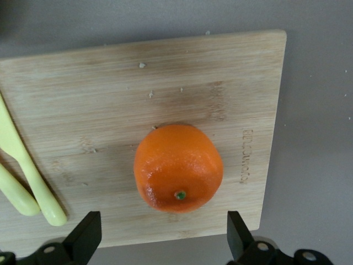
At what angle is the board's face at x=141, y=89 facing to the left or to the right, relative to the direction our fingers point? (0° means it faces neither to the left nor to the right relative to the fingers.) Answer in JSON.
{"direction": "right", "degrees": 4}

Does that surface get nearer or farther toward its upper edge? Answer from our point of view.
nearer

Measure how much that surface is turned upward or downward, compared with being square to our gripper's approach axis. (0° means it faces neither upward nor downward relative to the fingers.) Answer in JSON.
{"direction": "down", "degrees": 25}

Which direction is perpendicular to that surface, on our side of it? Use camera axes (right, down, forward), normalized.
x=0.05, y=0.48, z=-0.87

